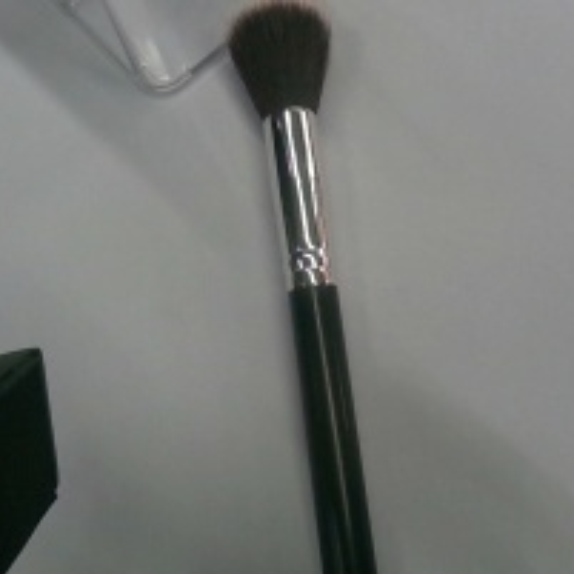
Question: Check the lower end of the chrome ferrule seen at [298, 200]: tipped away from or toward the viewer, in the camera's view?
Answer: Toward the viewer

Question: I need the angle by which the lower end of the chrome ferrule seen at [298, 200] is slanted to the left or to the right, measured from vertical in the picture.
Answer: To the right by 6°

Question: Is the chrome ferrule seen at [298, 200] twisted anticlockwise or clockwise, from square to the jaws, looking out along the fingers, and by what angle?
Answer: Anticlockwise by 7°

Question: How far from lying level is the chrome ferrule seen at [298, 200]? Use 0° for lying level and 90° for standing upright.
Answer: 2°

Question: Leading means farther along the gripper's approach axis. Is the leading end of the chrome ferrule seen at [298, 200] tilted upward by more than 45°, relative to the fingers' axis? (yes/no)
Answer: Yes

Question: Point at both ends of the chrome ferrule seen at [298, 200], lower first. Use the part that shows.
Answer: [307, 286] and [288, 109]

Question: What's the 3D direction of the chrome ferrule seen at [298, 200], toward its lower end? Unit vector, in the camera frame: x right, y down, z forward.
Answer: [0.10, 0.96, -0.28]

